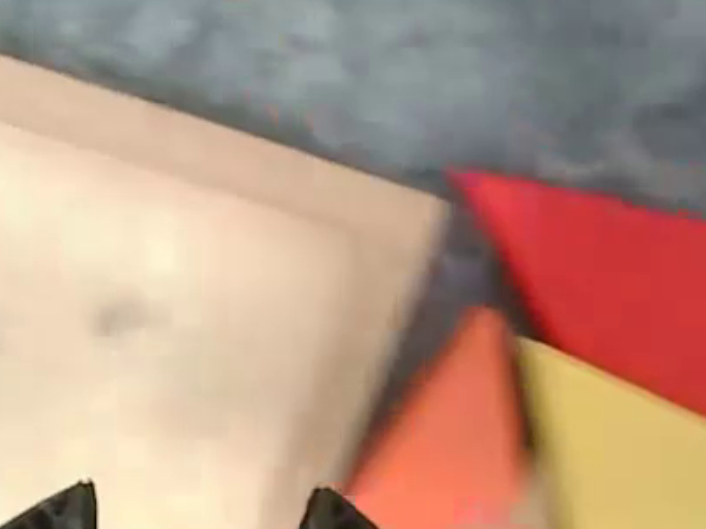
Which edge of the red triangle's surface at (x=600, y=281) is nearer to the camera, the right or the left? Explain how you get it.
Normal (right, down, forward): [0.24, 0.14, -0.96]
Result: left

